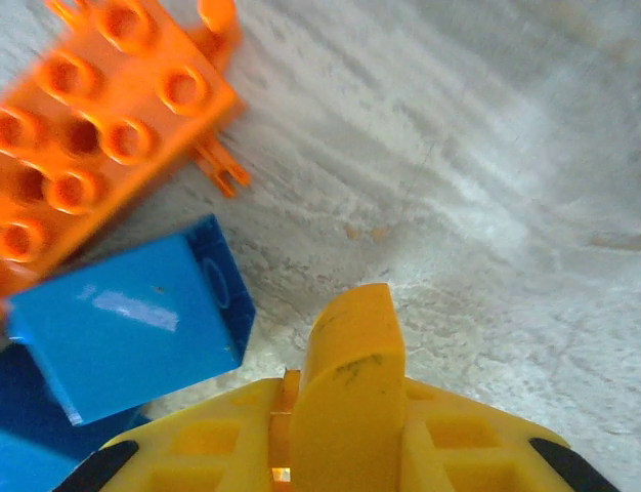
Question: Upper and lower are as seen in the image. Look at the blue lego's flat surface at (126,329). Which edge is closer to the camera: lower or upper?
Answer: the upper edge

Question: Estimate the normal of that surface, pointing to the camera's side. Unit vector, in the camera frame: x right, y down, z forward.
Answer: x=0.02, y=0.15, z=-0.99

